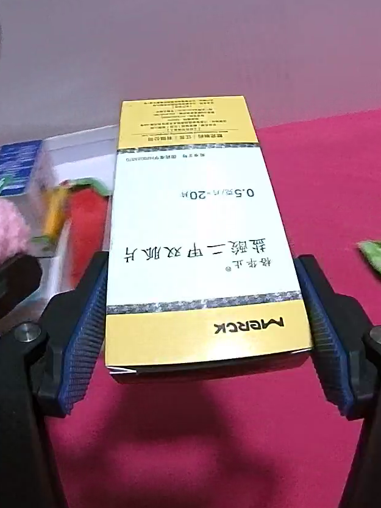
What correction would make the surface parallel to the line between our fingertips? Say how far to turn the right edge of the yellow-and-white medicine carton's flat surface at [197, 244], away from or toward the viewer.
turn it 1° away from the viewer

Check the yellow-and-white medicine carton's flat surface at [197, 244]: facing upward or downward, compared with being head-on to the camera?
up

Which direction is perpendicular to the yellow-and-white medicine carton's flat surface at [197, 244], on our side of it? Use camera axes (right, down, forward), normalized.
[-0.04, -0.51, -0.86]

